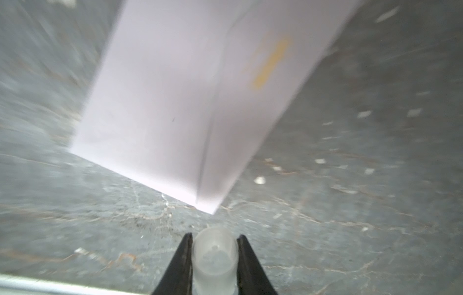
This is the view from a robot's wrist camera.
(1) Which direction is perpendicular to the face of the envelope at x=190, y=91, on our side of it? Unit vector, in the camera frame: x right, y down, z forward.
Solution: (0.24, 0.38, -0.89)
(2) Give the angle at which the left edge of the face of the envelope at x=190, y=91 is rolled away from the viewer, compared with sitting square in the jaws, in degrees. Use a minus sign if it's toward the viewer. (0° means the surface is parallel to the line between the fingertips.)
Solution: -9
